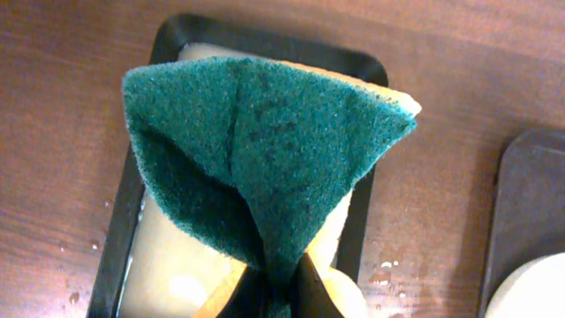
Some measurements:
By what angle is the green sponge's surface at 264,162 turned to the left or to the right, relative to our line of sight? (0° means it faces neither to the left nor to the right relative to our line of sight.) 5° left
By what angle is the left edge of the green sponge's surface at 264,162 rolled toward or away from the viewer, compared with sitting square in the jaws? 2° away
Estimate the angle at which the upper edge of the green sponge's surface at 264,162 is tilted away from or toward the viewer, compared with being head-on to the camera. 1° away
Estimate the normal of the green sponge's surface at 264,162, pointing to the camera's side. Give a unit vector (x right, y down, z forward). x=-0.03, y=-0.02, z=-1.00
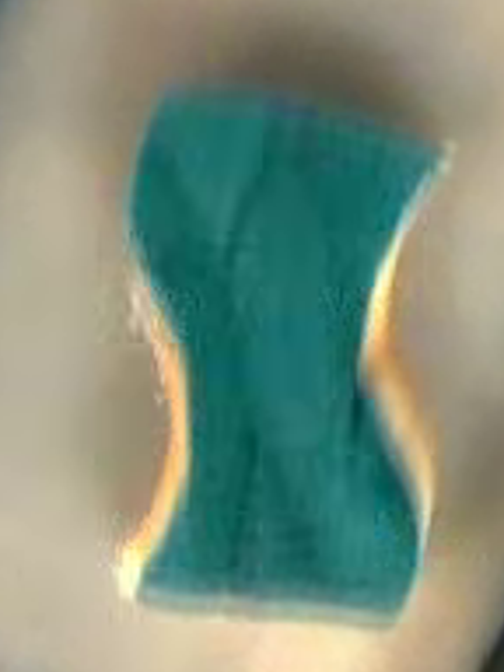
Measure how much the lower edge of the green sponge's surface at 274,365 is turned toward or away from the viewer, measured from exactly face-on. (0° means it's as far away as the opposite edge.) 6° away
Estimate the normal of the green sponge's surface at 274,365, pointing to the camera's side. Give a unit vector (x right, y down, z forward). x=-0.04, y=0.09, z=-1.00
